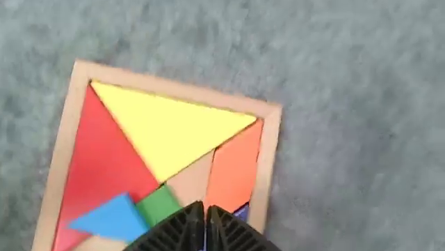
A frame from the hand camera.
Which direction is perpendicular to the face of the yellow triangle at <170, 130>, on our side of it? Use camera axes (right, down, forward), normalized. x=0.12, y=-0.19, z=-0.97
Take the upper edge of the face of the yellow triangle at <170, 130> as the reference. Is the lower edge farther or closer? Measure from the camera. Closer
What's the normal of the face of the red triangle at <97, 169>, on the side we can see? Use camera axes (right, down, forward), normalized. x=0.10, y=-0.16, z=-0.98
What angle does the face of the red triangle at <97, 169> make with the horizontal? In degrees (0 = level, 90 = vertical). 2°
